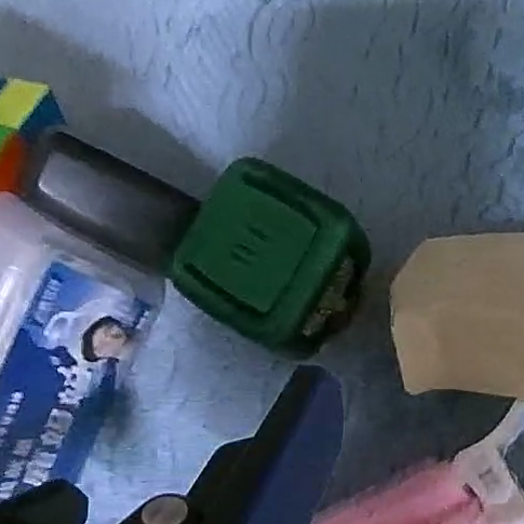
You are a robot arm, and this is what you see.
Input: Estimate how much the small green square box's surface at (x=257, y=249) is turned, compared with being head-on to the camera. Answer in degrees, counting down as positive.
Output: -19
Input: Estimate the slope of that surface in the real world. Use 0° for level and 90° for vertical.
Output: 1°
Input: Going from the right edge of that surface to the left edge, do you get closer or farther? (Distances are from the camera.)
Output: farther
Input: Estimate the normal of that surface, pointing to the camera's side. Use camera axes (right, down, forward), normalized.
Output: (-0.37, -0.28, -0.89)
